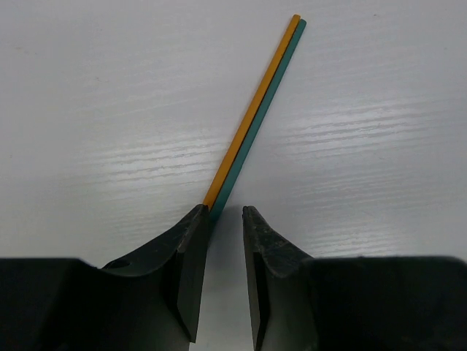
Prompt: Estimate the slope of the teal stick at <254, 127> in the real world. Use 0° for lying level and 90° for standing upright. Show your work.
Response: Ends: upper <304, 20>; lower <211, 221>
Axis, lower to upper (right, down, forward): [0.42, -0.91, -0.02]
Up: [-0.01, 0.03, -1.00]
Result: 0 degrees

